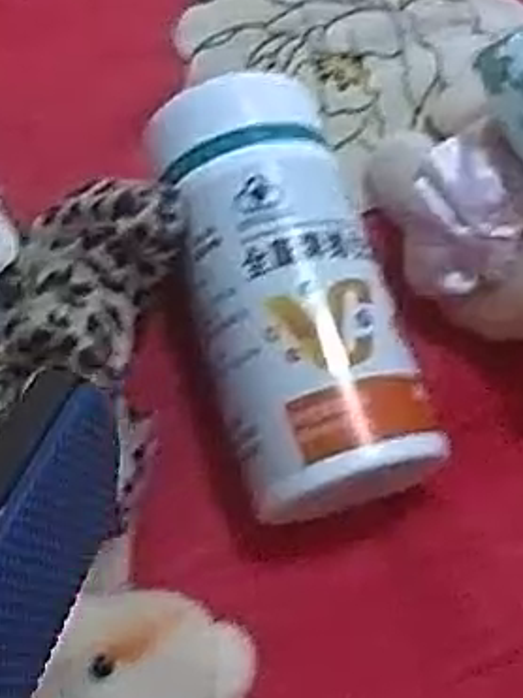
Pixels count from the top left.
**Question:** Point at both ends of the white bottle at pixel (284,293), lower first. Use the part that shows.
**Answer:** (347,509) and (226,75)

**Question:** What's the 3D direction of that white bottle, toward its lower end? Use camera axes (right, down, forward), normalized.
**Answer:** x=0.24, y=0.92, z=-0.31

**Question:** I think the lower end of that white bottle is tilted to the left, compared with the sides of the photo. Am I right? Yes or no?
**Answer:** No

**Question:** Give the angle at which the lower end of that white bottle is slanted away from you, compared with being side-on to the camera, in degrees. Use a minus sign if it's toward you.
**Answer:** -21

